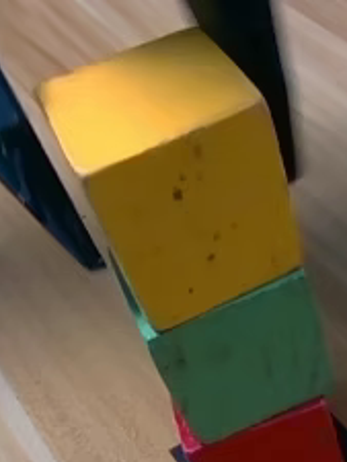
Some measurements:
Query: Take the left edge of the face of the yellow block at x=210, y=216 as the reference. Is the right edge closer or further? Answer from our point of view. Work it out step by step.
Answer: Normal (right, down, forward): (0.23, 0.44, -0.87)
Result: Further.
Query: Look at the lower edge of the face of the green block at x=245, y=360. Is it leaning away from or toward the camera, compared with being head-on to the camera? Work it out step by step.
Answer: Normal (right, down, forward): (0.20, 0.46, -0.86)
Result: Away from the camera.
